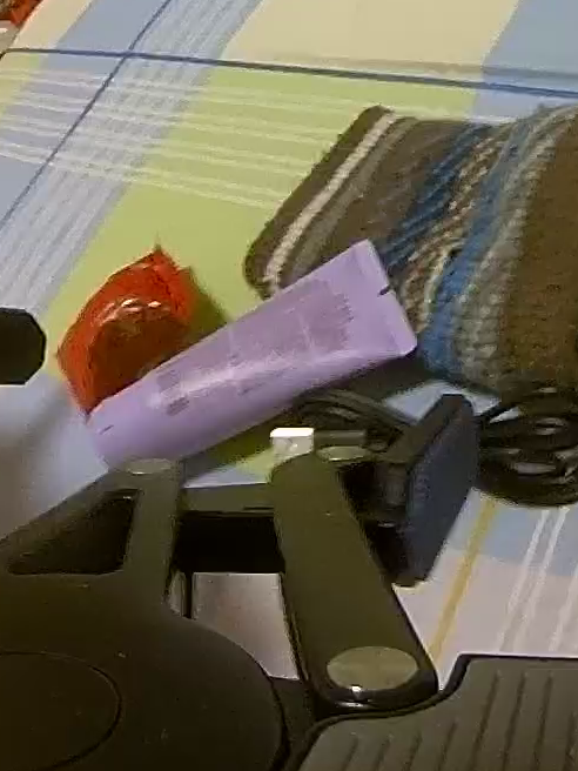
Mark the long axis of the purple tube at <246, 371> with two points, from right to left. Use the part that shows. <396, 290> and <99, 451>
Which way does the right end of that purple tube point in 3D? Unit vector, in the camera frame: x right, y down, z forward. [0.87, -0.47, -0.14]
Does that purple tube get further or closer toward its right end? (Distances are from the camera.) Closer.
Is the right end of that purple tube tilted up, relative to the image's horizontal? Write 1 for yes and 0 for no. 1
